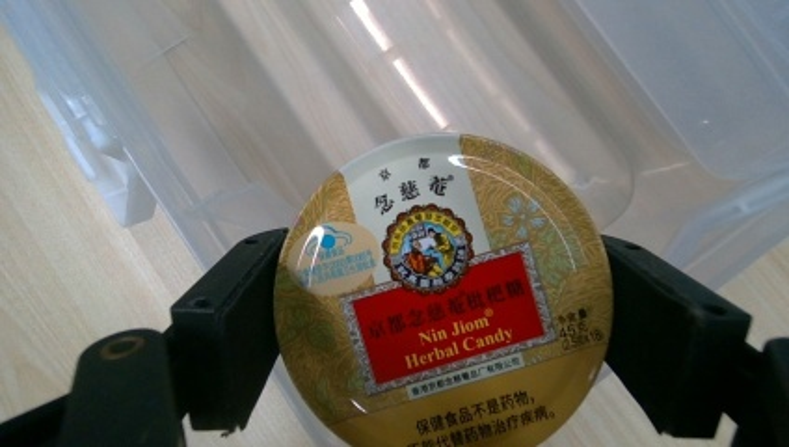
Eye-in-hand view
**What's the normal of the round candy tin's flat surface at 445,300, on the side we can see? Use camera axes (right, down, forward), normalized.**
(-0.01, -0.01, -1.00)

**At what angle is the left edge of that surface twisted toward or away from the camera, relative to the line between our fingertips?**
away by 1 degree

